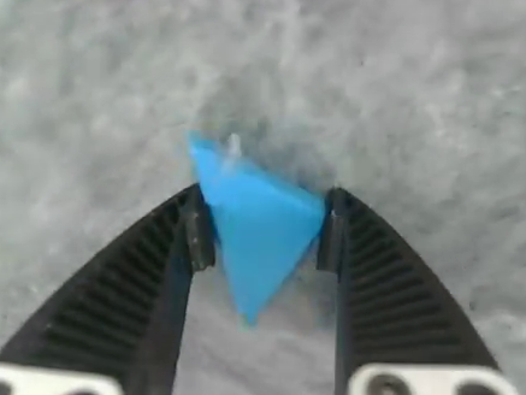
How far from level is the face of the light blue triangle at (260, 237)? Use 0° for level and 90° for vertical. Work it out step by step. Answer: Normal (right, down, forward): (-0.09, 0.53, -0.84)
Up: (-0.02, 0.59, -0.81)
Result: 6 deg
